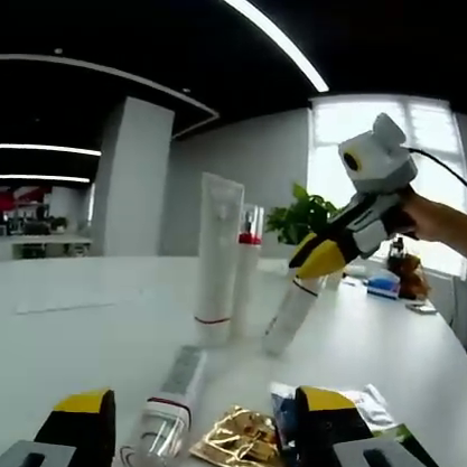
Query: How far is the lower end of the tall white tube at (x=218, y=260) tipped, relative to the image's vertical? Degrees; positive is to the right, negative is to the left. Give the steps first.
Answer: Ends: lower (x=211, y=346); upper (x=223, y=174)
Result: -4
